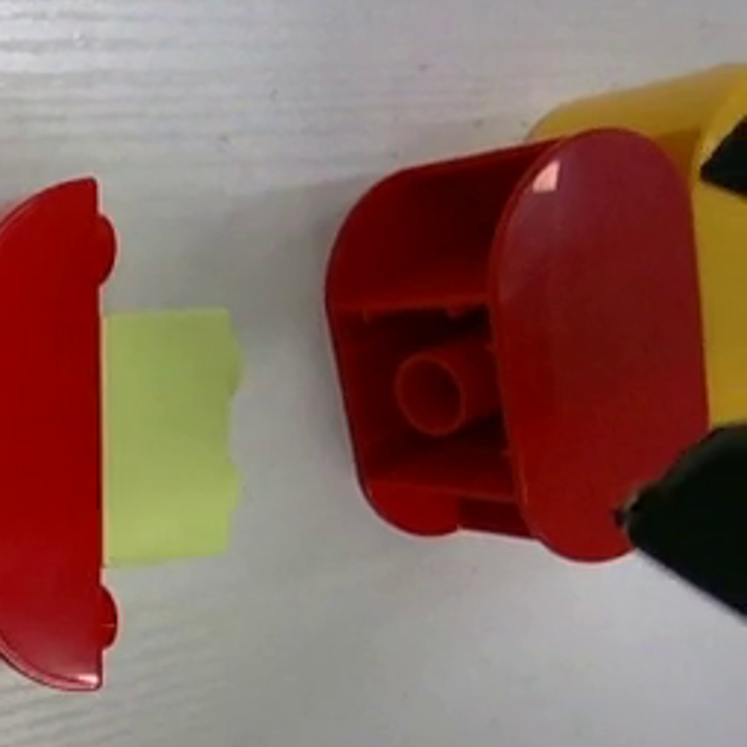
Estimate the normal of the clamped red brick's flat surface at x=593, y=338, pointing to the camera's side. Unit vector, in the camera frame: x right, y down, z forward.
(0.69, 0.02, -0.72)
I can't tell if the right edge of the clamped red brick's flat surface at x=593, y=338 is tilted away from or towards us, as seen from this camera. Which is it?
away
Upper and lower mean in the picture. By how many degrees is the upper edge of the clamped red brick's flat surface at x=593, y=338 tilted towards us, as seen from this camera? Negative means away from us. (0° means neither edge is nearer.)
1
